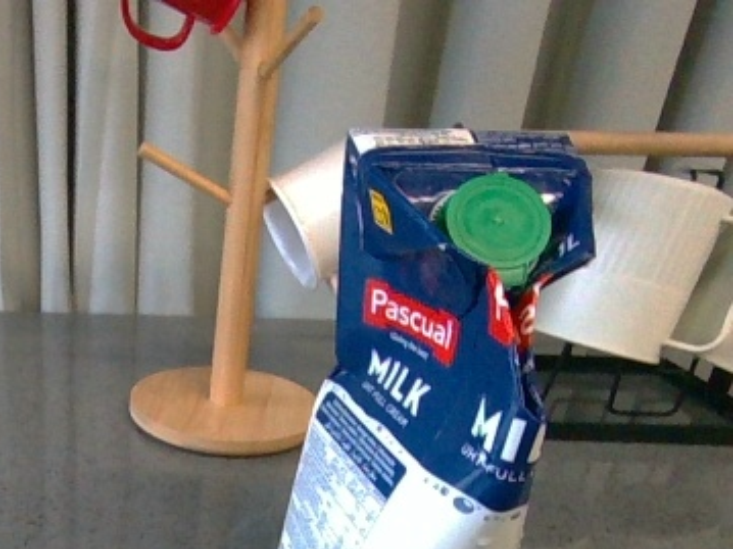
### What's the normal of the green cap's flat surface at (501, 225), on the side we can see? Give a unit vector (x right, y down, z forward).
[0.15, -0.62, -0.77]

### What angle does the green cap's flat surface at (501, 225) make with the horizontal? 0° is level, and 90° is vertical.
39°

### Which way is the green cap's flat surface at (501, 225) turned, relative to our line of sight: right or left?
Right

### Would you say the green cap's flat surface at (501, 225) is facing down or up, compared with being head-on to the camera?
Up

